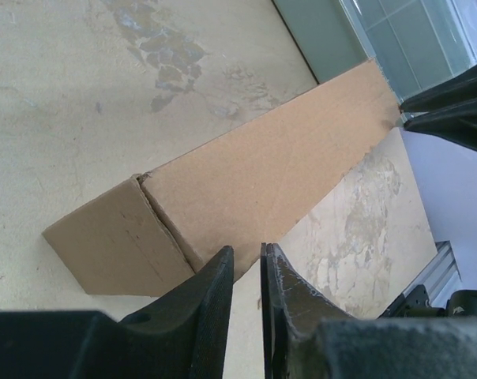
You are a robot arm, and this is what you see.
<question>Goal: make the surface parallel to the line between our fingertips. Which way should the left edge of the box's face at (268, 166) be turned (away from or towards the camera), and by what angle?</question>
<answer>Turn it away from the camera by 36°</answer>
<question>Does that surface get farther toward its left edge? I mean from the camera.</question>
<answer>No</answer>
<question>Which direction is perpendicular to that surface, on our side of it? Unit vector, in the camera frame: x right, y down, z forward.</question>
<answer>[0.54, -0.31, -0.79]</answer>
